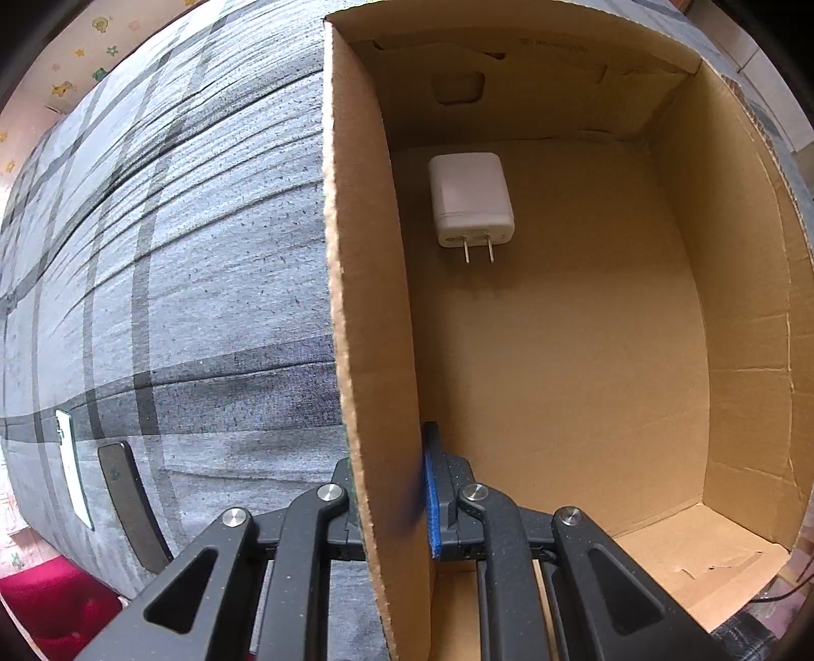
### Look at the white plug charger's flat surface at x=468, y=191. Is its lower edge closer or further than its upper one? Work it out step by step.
Normal (right, down, forward): (-0.13, -0.13, -0.98)
Result: Closer

